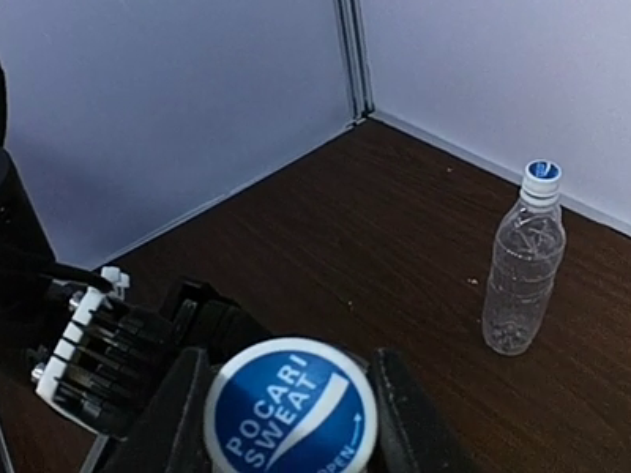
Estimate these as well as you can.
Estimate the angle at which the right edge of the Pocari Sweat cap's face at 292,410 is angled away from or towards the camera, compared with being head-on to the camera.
2° towards the camera.

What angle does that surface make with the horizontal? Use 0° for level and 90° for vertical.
25°.

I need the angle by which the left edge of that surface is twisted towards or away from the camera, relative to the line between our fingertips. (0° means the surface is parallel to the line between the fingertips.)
2° away from the camera.

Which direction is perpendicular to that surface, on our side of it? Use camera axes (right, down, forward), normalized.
(0.00, -0.39, -0.92)

